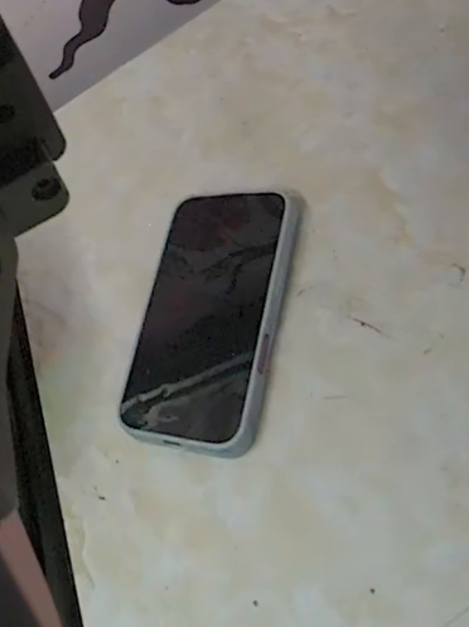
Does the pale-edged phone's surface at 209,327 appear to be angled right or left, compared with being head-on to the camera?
Left
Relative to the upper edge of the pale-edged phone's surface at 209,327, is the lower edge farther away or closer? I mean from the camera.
Closer
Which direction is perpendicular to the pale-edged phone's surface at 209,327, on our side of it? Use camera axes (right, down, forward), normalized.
x=-0.43, y=-0.51, z=-0.74
